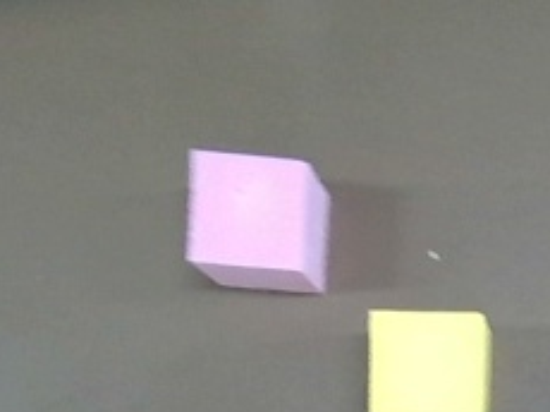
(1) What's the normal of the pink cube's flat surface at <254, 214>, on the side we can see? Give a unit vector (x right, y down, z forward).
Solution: [-0.27, -0.26, -0.93]
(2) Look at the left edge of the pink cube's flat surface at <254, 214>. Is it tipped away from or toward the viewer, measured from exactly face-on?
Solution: Away from the viewer
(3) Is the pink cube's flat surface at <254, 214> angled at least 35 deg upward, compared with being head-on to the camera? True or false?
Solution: False
